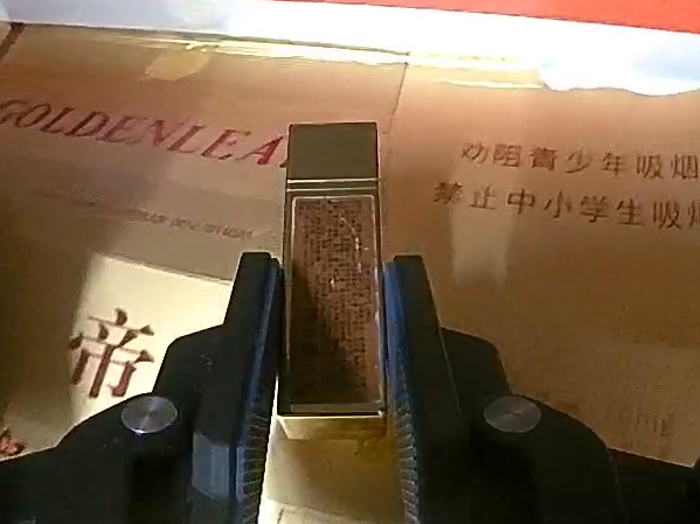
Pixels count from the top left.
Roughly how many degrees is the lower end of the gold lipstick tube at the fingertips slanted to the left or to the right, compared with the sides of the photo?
0 degrees

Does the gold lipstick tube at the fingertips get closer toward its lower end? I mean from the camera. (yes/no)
Yes

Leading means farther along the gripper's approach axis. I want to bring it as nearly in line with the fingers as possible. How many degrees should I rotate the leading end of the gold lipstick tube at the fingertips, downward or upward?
Turn it 35 degrees down

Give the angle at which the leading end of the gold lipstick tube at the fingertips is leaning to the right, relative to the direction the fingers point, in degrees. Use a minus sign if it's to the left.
0

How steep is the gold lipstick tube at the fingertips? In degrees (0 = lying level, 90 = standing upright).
1 degree

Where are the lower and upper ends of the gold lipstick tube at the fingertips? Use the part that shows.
x=334, y=417 and x=333, y=121

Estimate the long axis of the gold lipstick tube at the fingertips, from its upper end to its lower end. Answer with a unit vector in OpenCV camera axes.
(0.02, 0.89, -0.45)

